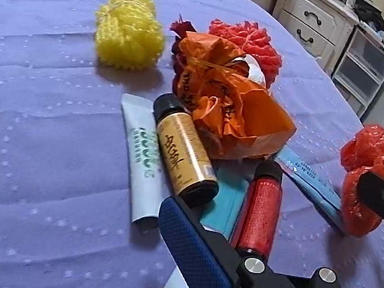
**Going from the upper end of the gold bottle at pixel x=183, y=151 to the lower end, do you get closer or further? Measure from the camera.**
Closer

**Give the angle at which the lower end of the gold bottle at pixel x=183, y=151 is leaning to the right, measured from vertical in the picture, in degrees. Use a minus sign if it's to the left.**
19

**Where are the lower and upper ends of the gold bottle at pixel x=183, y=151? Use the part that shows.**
x=201, y=207 and x=161, y=95

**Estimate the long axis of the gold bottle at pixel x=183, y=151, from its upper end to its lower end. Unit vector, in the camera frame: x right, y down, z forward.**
[0.32, 0.77, -0.55]

